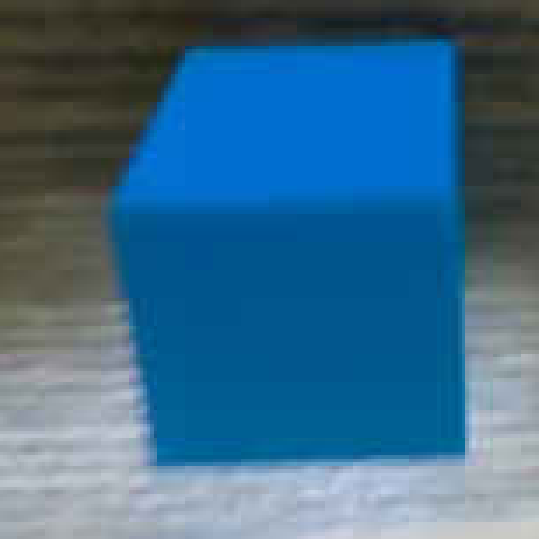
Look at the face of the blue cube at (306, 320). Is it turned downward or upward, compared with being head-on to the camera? Down
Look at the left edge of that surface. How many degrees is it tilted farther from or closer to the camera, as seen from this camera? Farther by 7 degrees
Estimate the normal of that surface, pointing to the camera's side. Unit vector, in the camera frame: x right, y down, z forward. (-0.12, 0.56, -0.82)
